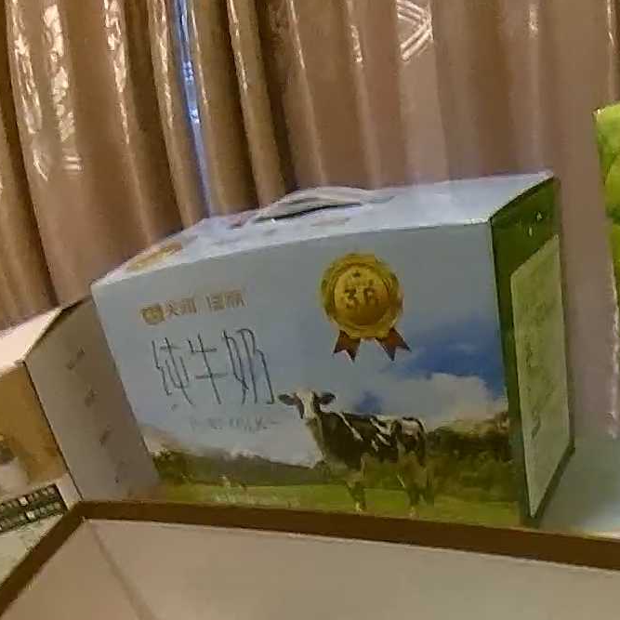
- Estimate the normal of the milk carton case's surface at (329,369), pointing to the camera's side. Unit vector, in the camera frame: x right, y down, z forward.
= x=-0.50, y=0.35, z=-0.79
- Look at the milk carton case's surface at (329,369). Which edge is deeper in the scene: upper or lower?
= lower
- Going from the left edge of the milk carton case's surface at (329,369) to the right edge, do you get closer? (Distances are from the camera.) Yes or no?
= yes
